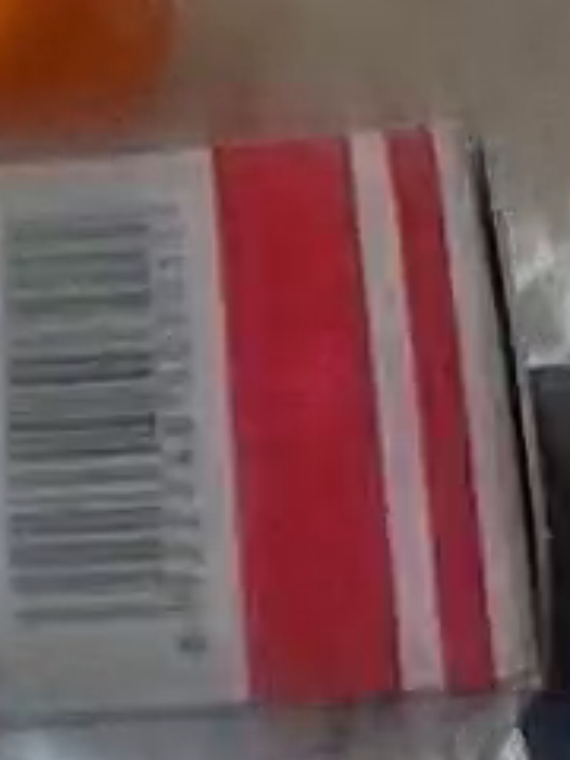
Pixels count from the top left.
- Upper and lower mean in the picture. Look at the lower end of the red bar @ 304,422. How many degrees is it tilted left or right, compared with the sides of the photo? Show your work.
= Ends: lower 327,701; upper 278,142
Result: Right by 5 degrees
